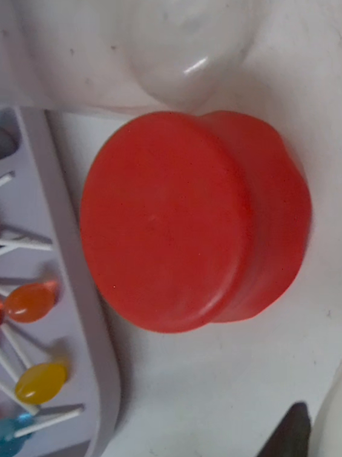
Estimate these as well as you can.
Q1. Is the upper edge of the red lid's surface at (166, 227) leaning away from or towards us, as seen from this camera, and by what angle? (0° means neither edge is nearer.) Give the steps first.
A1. Normal (right, down, forward): [-0.68, 0.08, -0.73]
Result: 6° towards us

